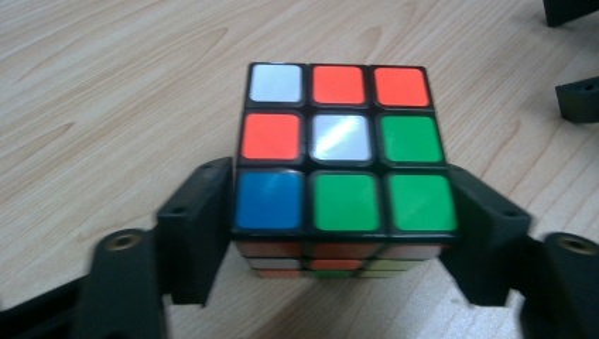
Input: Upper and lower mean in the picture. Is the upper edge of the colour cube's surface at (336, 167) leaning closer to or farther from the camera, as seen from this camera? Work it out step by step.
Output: Normal (right, down, forward): (0.03, -0.42, -0.91)
Result: farther
